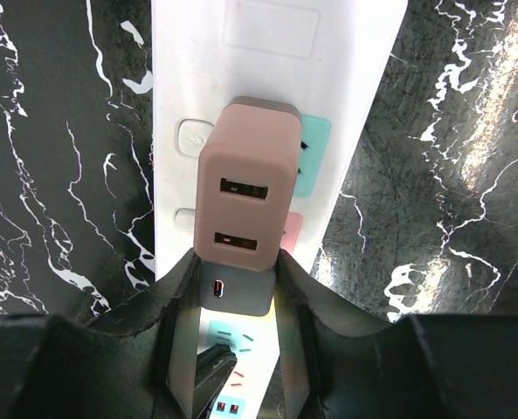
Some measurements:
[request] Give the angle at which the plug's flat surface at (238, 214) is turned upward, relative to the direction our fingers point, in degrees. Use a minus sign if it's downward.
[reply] 14
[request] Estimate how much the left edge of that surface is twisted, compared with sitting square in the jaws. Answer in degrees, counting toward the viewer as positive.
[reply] -6
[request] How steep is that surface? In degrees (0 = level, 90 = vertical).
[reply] 2°
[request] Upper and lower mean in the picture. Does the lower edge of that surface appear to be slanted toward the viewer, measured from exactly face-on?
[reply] no
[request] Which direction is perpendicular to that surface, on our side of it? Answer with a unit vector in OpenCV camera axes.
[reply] [-0.05, 0.57, -0.82]
